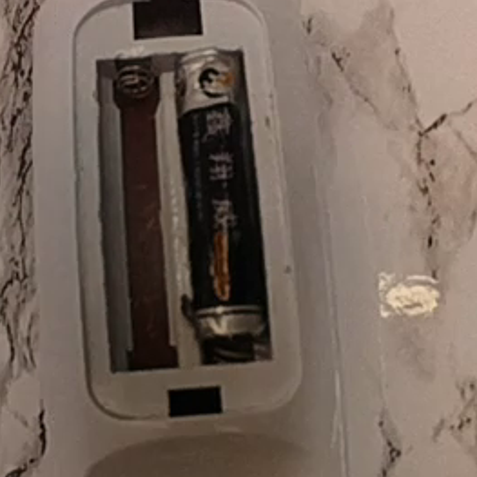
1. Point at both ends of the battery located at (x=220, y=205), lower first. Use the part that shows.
(x=234, y=361) and (x=205, y=49)
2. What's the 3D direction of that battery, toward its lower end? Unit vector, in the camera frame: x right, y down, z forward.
[0.09, 0.98, -0.18]
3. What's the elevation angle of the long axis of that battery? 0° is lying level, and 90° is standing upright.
1°
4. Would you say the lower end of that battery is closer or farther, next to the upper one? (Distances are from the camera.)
Closer
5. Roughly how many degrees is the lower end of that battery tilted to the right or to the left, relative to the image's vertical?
Right by 5°
